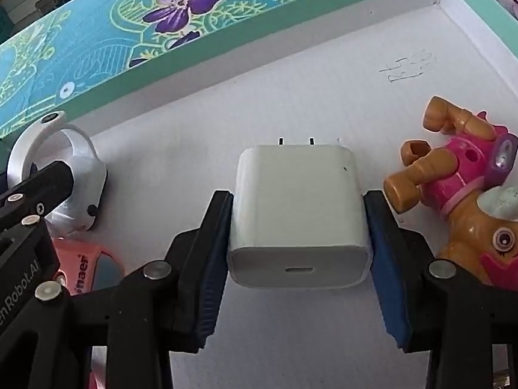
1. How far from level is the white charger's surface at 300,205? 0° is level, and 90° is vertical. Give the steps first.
Normal (right, down, forward): [-0.06, -0.58, -0.81]
Up: [-0.31, -0.38, -0.87]
Result: 19 degrees
